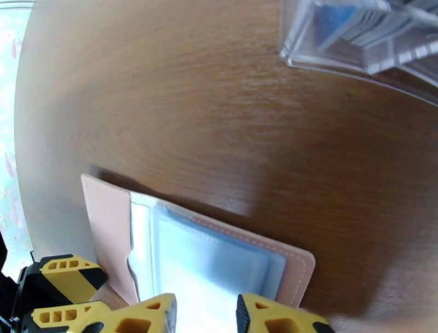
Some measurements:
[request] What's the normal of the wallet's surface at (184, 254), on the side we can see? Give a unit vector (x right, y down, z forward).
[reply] (-0.50, 0.15, -0.85)
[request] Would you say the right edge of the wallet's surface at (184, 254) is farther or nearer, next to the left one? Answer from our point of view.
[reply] Nearer
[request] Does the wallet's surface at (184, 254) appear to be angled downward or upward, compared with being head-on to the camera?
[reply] Down
